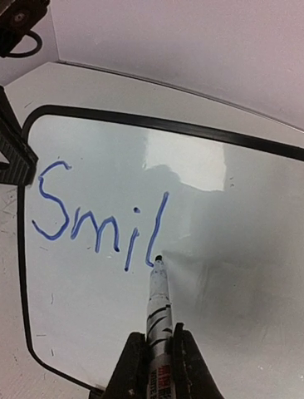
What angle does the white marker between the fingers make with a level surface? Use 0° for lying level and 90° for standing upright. 37 degrees
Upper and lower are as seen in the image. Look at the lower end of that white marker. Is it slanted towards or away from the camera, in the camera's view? towards
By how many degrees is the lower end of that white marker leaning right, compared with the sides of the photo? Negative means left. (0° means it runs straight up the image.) 1
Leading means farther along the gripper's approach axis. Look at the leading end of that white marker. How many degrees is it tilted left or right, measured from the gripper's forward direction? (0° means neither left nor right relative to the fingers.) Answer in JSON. {"direction": "none", "degrees": 0}
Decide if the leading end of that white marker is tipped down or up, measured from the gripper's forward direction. down
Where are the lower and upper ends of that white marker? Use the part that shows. [160, 398] and [158, 255]
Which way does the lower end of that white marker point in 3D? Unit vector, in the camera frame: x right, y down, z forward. x=-0.02, y=0.20, z=-0.98
